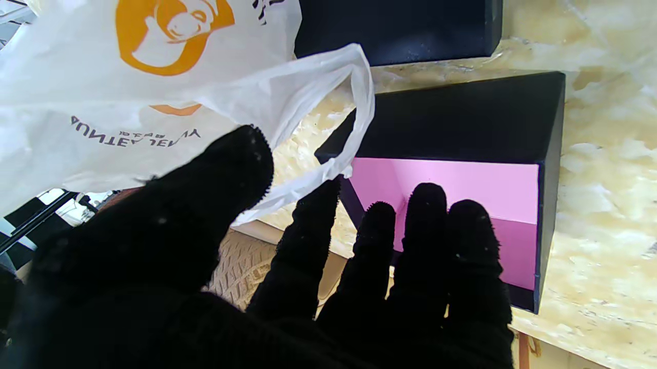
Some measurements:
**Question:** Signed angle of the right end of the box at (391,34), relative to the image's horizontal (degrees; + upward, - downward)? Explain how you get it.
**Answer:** Ends: right (499,40); left (294,29)
Result: -3

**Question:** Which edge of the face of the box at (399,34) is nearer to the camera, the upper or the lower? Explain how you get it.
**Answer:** Normal (right, down, forward): [-0.55, 0.66, -0.52]
Result: upper

